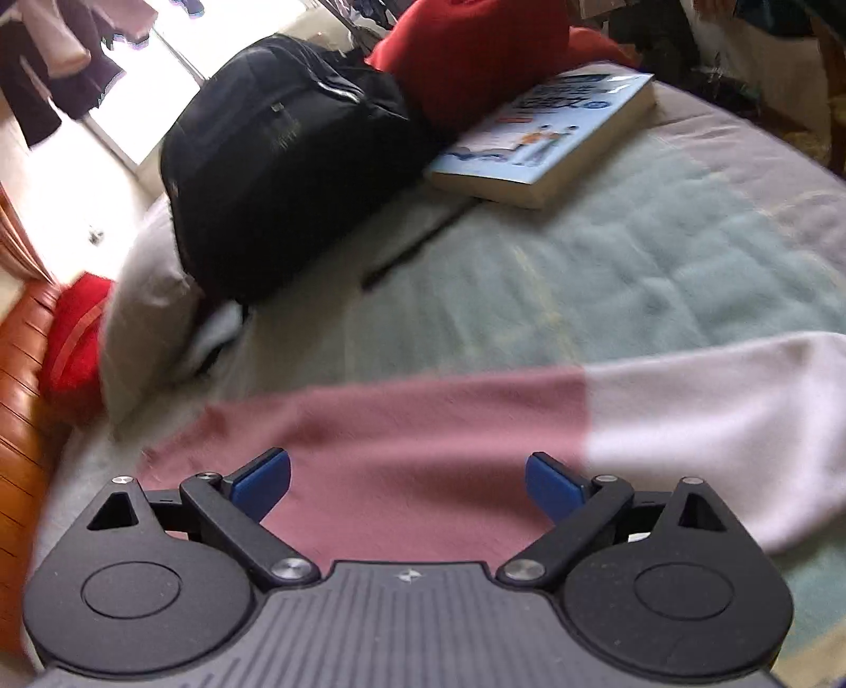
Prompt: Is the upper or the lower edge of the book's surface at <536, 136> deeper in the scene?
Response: upper

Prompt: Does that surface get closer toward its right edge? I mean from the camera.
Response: yes

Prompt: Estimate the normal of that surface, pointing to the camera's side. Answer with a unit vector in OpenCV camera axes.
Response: x=-0.51, y=-0.58, z=-0.64

